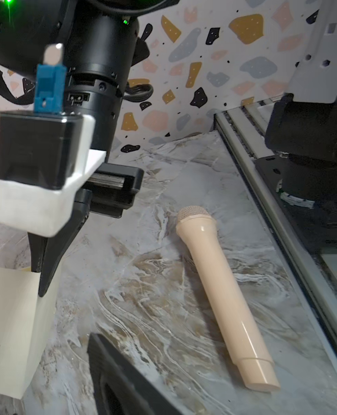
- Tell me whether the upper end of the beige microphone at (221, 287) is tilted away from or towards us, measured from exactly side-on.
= away from us
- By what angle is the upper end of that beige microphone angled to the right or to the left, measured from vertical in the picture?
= to the left by 23 degrees
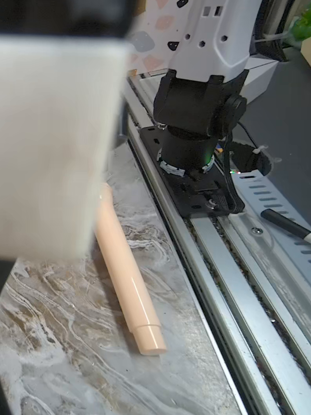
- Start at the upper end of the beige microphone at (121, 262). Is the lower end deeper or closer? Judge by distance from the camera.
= closer
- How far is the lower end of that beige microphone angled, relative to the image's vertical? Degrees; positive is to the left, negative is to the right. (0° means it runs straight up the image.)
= -19
